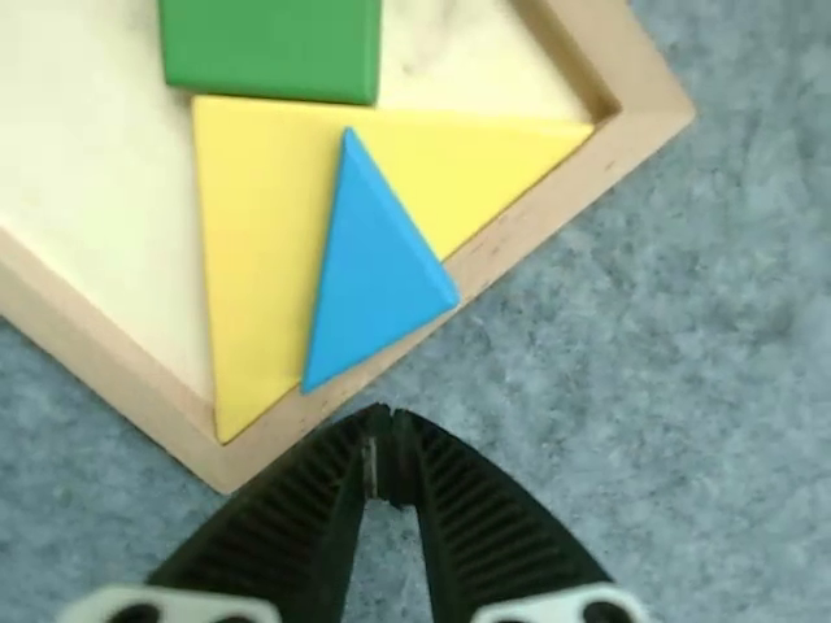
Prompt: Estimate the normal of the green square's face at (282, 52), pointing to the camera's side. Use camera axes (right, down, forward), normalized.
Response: (-0.02, 0.33, -0.94)

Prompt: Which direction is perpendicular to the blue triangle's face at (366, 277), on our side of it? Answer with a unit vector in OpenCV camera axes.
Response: (-0.08, 0.35, -0.93)

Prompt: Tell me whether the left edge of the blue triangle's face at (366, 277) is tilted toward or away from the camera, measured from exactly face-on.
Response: Away

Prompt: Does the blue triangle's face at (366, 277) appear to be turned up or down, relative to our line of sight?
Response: Down

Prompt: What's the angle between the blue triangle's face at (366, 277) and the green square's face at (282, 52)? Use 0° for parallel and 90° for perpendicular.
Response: 4°

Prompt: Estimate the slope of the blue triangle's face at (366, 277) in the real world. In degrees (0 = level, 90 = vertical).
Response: 5°

